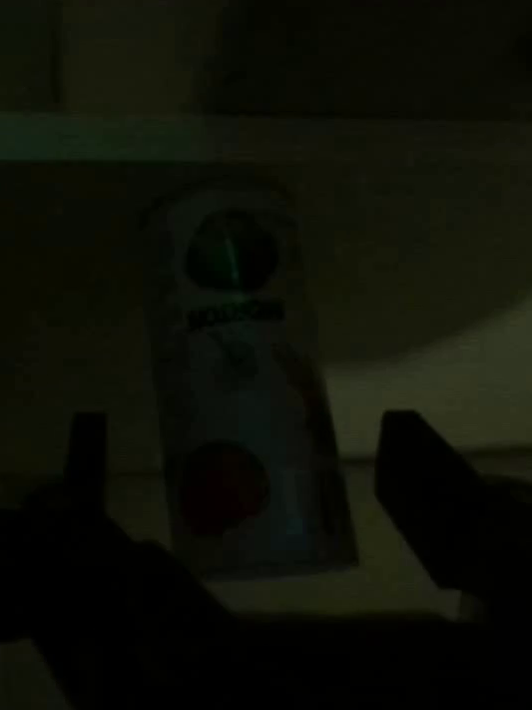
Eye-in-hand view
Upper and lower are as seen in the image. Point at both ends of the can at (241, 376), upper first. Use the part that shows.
(220, 180) and (263, 576)

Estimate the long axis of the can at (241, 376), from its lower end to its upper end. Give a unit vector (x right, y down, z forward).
x=-0.11, y=-0.94, z=0.31

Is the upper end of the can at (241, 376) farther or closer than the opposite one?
Farther

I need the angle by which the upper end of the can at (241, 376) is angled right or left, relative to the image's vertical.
Left by 6°

